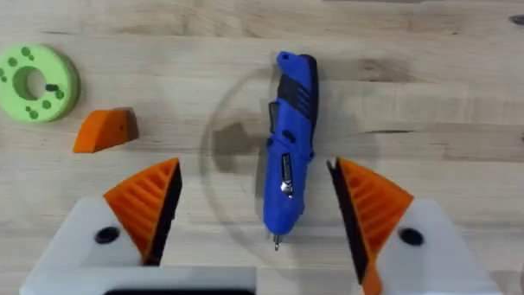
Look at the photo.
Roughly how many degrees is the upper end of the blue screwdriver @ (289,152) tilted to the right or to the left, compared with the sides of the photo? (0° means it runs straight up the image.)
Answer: right by 7°
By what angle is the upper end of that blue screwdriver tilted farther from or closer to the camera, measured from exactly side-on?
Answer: closer by 4°
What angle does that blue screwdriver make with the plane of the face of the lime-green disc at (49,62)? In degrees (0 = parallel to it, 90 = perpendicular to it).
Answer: 3°
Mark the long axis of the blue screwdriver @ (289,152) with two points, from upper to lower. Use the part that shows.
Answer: (301,52) and (277,250)
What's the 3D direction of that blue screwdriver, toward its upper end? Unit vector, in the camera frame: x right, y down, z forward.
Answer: (0.11, -0.99, -0.07)
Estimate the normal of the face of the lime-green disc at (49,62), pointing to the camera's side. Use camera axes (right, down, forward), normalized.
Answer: (0.03, 0.12, -0.99)
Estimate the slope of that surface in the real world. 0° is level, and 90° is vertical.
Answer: 0°
